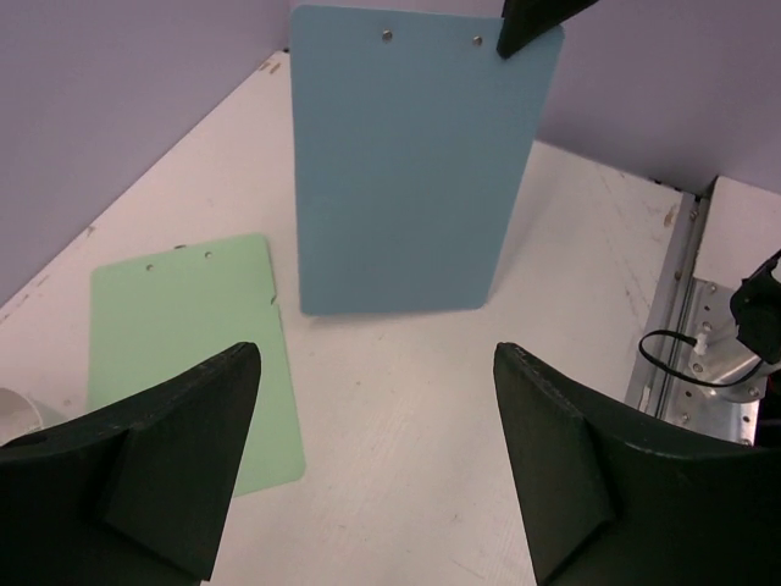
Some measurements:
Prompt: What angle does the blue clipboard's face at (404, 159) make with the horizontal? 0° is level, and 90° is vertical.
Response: 77 degrees

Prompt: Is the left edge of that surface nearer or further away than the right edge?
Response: nearer

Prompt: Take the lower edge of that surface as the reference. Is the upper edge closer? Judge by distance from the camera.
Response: yes

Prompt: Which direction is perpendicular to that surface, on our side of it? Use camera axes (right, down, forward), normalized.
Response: x=0.18, y=0.71, z=-0.68

